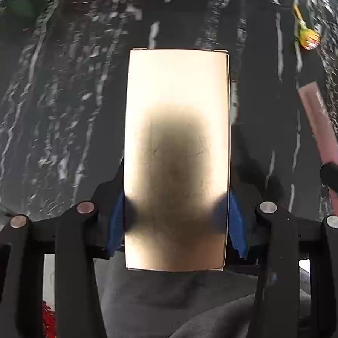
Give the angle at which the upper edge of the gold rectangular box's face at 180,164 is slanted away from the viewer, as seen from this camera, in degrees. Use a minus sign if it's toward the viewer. -6
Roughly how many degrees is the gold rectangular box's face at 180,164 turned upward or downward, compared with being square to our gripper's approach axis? 25° upward
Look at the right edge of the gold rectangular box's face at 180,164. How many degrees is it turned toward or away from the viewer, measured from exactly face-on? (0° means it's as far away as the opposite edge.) 4° away from the viewer
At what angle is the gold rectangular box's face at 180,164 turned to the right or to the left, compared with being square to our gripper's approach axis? 1° to the right
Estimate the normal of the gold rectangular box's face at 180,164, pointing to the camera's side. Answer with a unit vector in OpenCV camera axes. (0.01, 0.12, -0.99)
